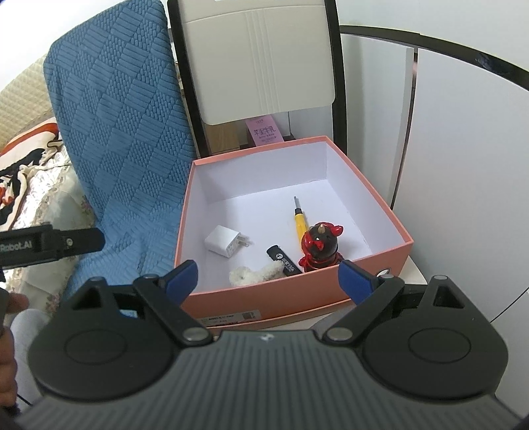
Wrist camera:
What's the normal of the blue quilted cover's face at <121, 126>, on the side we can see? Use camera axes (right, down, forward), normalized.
[0.09, 0.59, -0.80]
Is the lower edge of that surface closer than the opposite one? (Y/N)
N
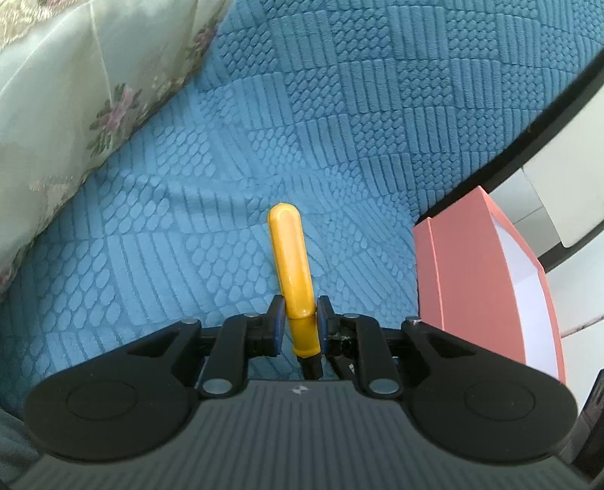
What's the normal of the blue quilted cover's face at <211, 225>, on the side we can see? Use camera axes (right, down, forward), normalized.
[0.53, -0.44, -0.72]
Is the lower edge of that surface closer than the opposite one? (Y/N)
Y
